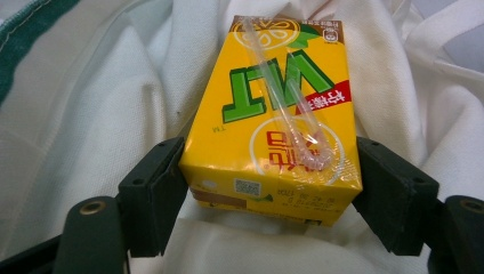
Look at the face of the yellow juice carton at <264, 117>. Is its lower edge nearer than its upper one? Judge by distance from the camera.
yes
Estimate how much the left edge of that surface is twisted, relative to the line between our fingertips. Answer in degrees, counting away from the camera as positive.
1
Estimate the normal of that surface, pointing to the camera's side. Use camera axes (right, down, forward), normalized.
x=-0.01, y=-0.55, z=-0.83
